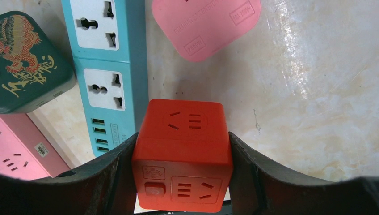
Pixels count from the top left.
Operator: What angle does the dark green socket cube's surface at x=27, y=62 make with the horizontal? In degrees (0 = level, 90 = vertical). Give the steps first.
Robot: Normal (right, down, forward): (0.44, 0.01, -0.90)
Up: (-0.20, 0.42, -0.89)
Result: 45 degrees
